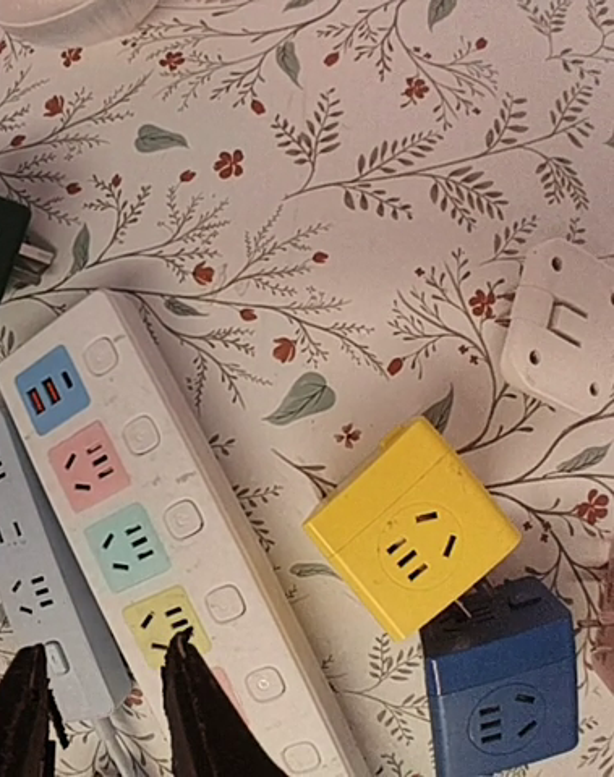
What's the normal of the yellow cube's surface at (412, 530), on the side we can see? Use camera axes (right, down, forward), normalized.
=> (-0.11, -0.07, -0.99)
